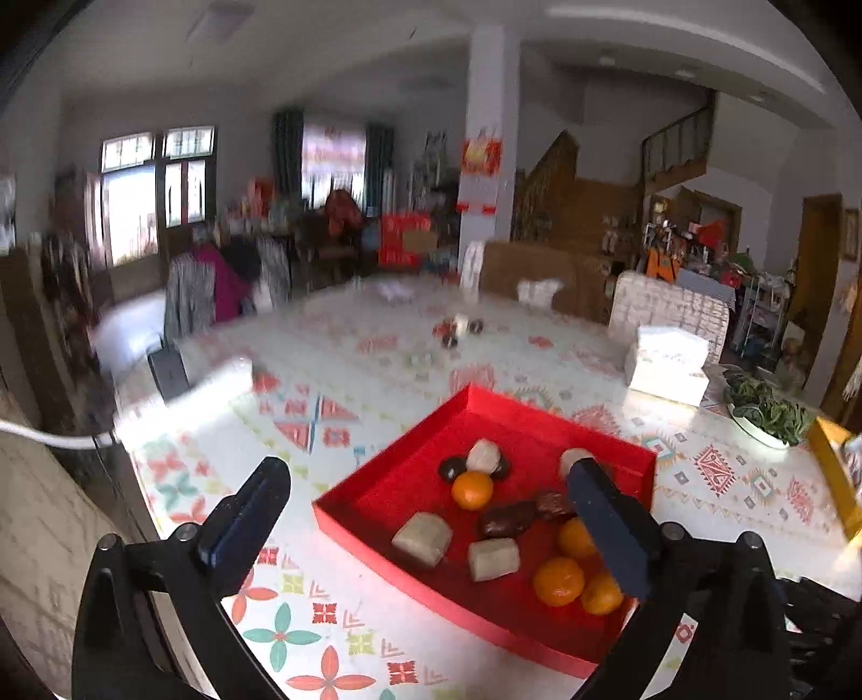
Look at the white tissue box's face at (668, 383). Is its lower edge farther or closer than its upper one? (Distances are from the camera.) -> farther
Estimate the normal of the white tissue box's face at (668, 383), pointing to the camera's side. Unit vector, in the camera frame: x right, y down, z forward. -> (-0.42, 0.33, -0.85)
